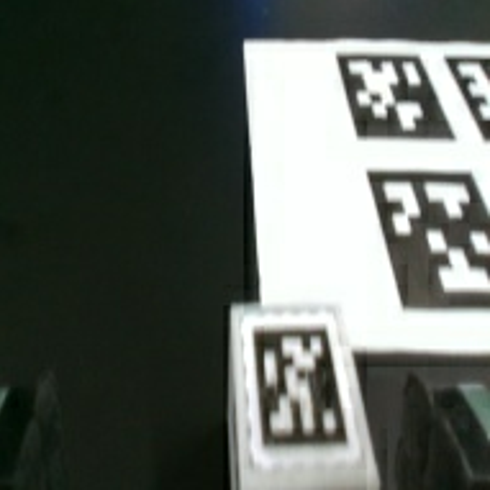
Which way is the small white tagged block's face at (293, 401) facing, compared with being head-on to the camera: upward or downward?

upward

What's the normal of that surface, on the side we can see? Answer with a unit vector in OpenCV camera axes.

(0.05, -0.73, -0.69)

